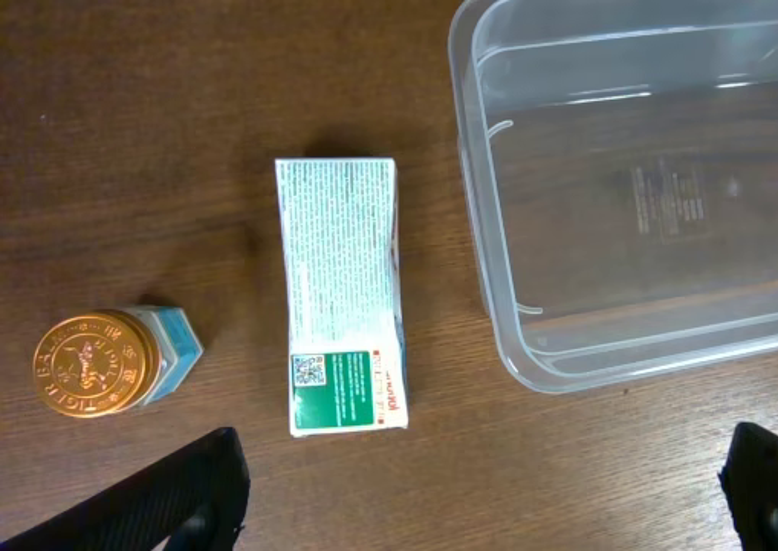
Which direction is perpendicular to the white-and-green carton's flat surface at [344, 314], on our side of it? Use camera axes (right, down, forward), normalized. x=-0.03, y=0.01, z=-1.00
